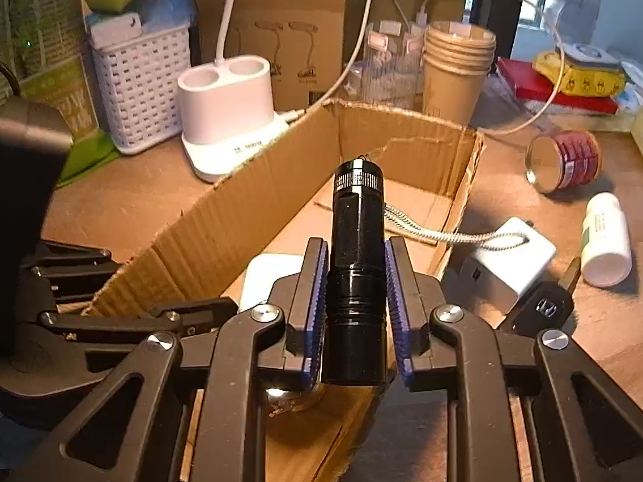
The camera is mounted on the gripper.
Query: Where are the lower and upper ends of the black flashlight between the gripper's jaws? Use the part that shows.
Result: 352,386 and 363,157
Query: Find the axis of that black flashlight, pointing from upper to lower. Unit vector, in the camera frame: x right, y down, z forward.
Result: (-0.10, 0.89, -0.45)
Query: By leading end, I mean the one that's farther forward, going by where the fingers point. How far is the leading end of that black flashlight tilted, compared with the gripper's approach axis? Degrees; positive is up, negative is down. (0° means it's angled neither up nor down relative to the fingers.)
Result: 34
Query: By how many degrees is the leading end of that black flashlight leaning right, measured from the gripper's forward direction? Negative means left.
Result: 3
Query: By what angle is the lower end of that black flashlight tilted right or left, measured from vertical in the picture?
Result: 3° left.
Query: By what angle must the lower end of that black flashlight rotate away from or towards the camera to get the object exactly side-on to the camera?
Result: Turn it 25° away from the camera.
